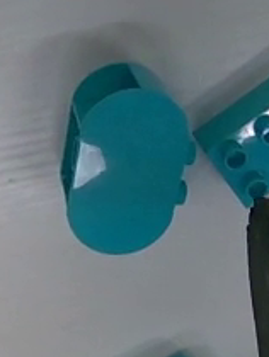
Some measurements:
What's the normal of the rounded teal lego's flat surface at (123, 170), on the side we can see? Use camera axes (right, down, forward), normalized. x=0.17, y=0.42, z=-0.89
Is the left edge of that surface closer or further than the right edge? closer
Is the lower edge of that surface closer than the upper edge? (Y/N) N
